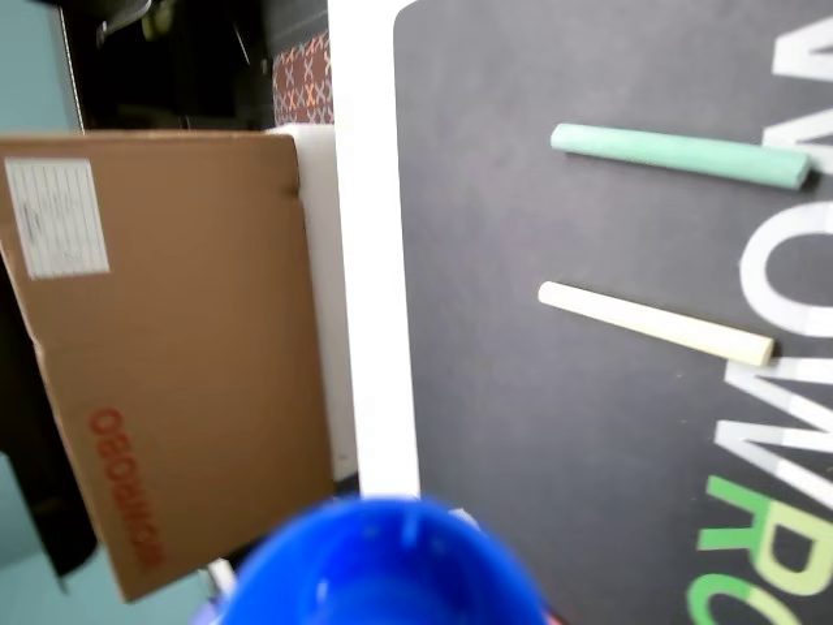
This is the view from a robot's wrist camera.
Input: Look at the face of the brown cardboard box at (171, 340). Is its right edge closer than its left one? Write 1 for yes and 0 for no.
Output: 0
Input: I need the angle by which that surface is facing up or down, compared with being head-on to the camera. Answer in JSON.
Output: {"direction": "down", "degrees": 18}
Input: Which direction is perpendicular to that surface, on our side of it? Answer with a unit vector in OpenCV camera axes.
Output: [0.63, 0.26, -0.73]
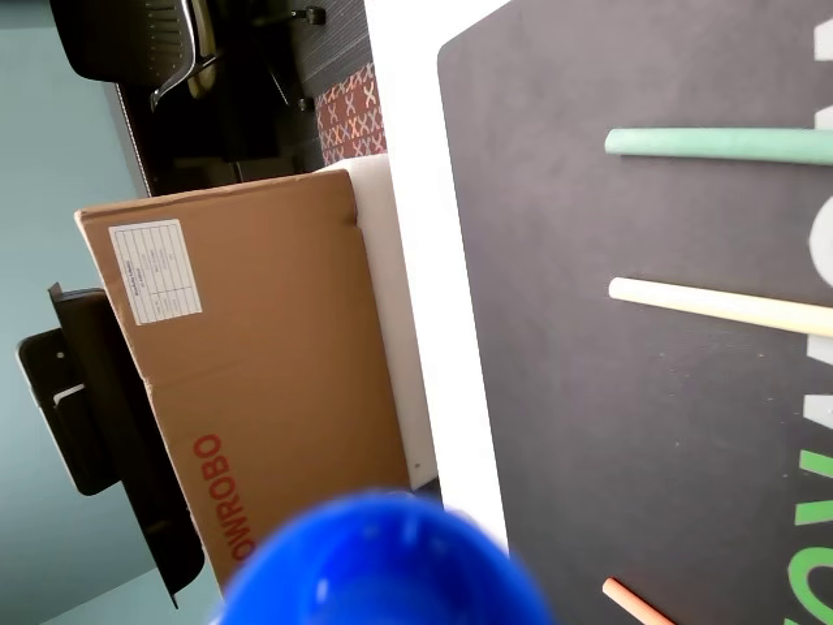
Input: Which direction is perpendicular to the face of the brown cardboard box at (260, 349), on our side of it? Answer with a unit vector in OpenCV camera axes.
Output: [0.57, 0.19, -0.80]
